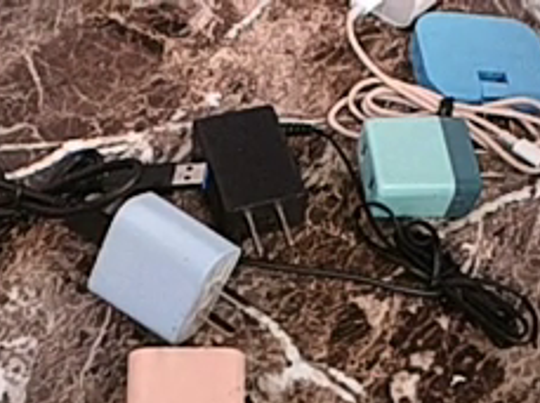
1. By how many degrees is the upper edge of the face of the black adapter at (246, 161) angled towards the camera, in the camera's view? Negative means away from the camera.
-35
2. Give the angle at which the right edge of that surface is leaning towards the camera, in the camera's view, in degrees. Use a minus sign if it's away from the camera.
-3
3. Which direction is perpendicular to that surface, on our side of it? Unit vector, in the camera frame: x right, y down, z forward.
[0.07, -0.53, -0.84]
